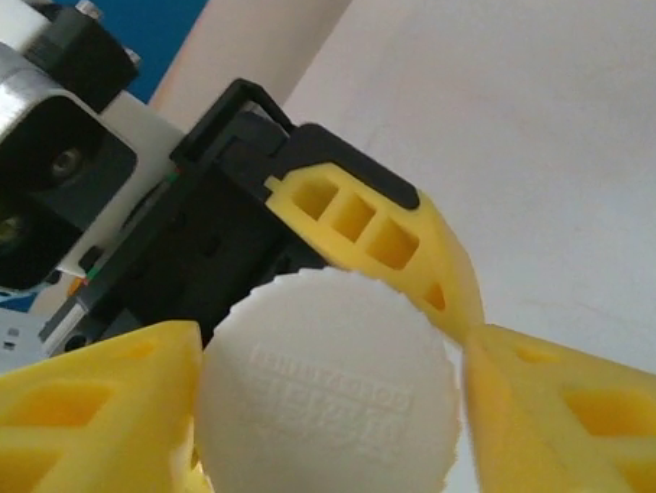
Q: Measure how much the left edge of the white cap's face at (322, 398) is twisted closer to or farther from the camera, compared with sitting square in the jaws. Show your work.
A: Normal (right, down, forward): [-0.14, -0.23, -0.96]
Line between the fingertips: [1.00, 0.01, -0.01]
Result: 8 degrees farther.
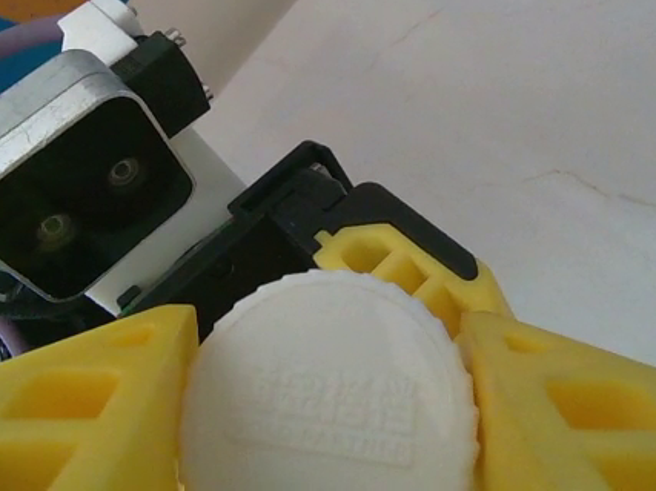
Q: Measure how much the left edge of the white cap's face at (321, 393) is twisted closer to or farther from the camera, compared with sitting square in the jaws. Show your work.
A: Normal (right, down, forward): [-0.12, -0.36, -0.93]
Line between the fingertips: [1.00, 0.01, 0.00]
Result: 7 degrees farther.
